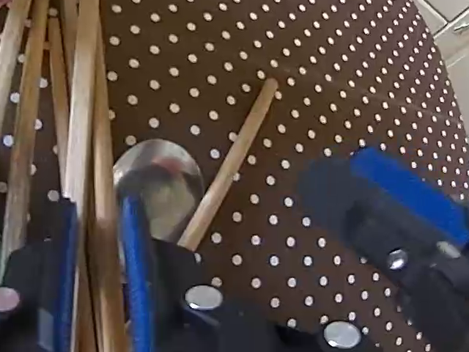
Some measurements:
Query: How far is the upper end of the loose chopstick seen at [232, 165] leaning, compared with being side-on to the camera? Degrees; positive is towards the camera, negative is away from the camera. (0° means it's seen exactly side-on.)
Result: -38
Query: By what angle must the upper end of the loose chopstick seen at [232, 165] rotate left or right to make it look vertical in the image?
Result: Turn it 28° left
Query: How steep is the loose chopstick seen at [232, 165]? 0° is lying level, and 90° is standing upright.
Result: 3°
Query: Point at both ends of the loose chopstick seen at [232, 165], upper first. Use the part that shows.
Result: [275, 79] and [185, 248]
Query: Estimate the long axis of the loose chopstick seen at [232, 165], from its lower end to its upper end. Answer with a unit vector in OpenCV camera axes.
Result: [0.38, -0.73, 0.57]
